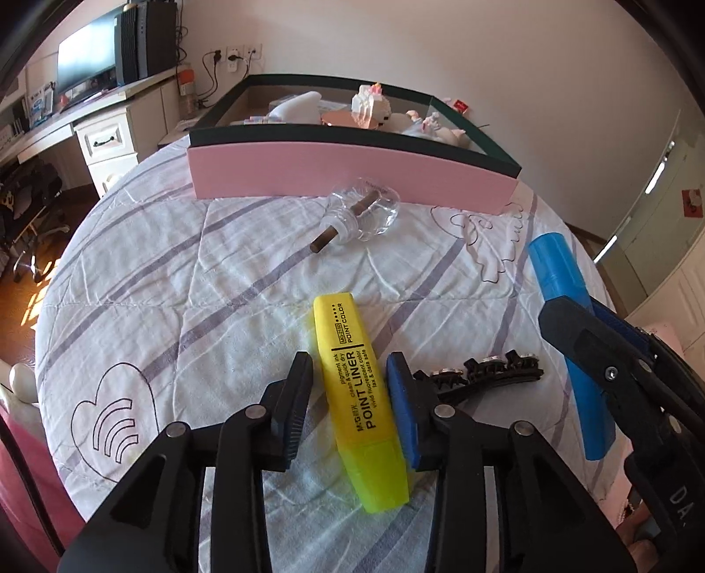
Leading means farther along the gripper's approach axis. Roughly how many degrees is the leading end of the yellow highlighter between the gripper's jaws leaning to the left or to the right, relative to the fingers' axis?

left by 16 degrees

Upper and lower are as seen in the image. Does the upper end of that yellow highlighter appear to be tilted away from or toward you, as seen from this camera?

away

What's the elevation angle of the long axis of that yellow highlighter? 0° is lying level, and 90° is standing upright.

3 degrees

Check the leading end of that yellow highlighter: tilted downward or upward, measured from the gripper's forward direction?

up

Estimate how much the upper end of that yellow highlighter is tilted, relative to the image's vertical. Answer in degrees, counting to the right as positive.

-15

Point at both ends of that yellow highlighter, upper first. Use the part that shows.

(331, 293) and (388, 509)

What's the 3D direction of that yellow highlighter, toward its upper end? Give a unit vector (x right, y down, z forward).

(-0.24, -0.75, 0.61)

